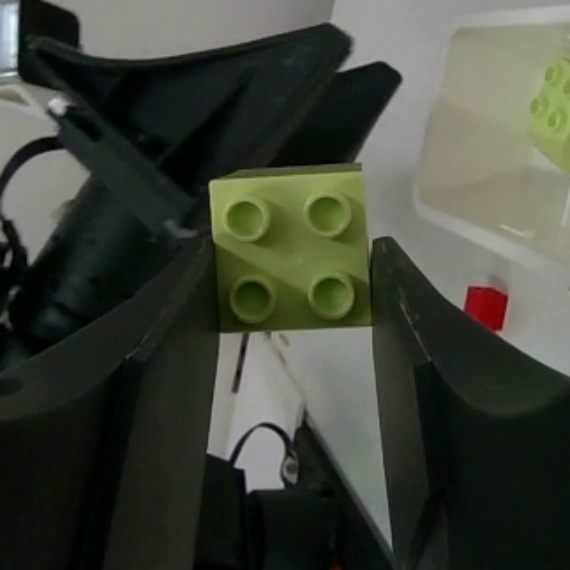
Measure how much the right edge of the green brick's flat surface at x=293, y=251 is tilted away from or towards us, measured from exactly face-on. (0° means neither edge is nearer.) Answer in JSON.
{"direction": "towards", "degrees": 5}
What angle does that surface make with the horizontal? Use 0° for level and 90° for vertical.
67 degrees
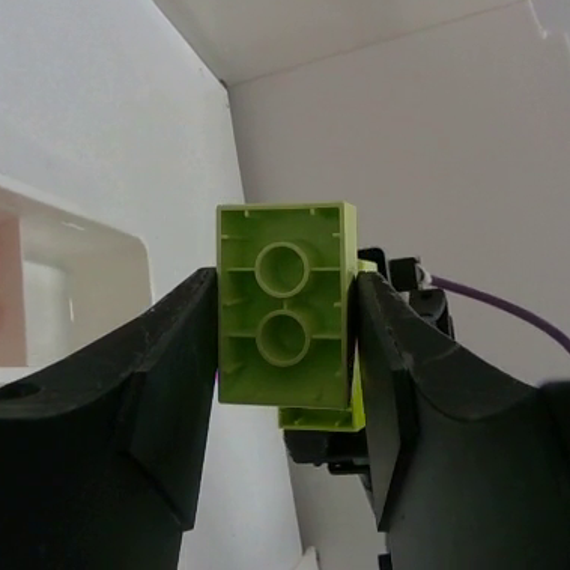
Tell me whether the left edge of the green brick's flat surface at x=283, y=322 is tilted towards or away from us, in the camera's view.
away
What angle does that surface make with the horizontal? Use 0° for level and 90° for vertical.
86 degrees
